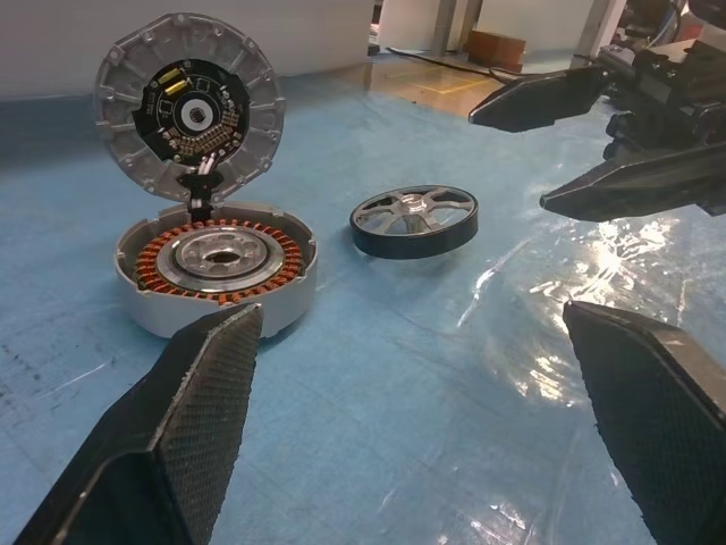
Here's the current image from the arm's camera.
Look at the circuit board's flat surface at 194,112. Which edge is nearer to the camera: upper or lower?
The upper edge
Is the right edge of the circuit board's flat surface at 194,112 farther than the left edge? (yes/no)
Yes
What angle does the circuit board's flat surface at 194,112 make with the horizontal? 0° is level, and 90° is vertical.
87 degrees
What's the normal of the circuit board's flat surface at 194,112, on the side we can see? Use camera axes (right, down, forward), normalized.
x=0.49, y=0.49, z=-0.72
